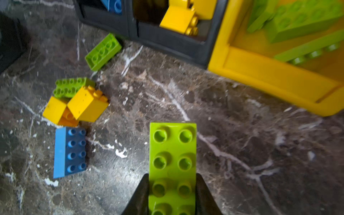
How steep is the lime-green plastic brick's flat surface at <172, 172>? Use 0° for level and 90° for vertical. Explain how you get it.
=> Normal (right, down, forward): (-0.06, -0.07, -1.00)
Up: (-0.22, -0.22, -0.95)
Result: 13°
